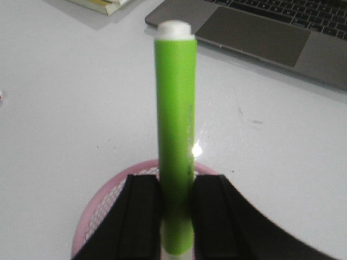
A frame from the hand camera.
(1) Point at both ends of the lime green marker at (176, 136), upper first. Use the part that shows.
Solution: (175, 20) and (177, 258)
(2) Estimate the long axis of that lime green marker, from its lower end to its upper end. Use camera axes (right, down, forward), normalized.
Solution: [-0.01, -0.91, -0.41]
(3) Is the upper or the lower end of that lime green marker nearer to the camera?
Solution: Upper
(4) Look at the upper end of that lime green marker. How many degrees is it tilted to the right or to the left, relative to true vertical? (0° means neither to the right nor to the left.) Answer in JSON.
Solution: {"direction": "right", "degrees": 1}
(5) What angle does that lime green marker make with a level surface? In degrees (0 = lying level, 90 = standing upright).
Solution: 58 degrees
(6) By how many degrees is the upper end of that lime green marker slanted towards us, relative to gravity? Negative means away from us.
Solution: -32
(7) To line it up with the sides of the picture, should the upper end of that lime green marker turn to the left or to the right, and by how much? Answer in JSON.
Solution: {"turn": "none", "degrees": 0}
